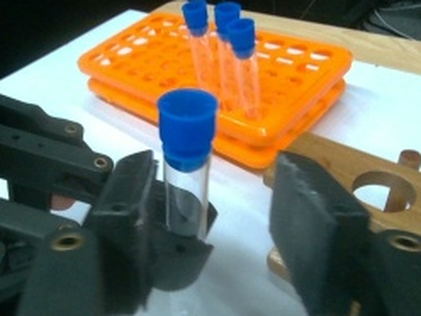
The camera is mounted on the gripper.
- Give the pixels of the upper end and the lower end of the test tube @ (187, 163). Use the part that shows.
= (186, 89) and (187, 238)
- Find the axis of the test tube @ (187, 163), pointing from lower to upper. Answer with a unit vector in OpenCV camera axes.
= (0.03, -0.81, -0.59)
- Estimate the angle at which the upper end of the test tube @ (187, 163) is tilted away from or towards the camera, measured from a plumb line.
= away by 4°
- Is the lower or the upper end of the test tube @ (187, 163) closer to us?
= upper
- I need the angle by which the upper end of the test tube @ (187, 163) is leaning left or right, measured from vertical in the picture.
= 0°
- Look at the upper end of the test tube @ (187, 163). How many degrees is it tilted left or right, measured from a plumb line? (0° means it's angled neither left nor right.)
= right by 11°
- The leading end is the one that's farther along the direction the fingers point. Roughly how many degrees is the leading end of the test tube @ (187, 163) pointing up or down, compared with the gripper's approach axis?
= down by 71°
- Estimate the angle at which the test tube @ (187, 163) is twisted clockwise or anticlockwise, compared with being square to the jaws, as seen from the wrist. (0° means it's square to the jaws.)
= anticlockwise by 2°
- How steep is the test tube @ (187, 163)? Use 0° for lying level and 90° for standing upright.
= 78°
